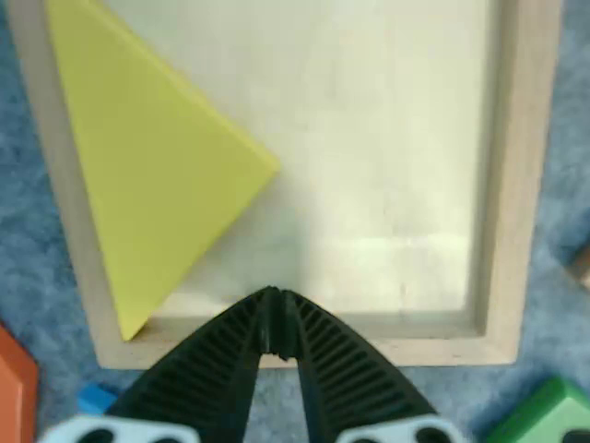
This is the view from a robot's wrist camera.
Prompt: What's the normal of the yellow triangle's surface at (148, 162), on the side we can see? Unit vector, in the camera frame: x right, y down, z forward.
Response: (-0.10, 0.28, -0.95)

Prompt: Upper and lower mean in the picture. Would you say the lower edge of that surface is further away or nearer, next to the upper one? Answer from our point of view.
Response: further away

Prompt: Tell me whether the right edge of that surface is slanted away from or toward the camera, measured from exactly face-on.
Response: toward

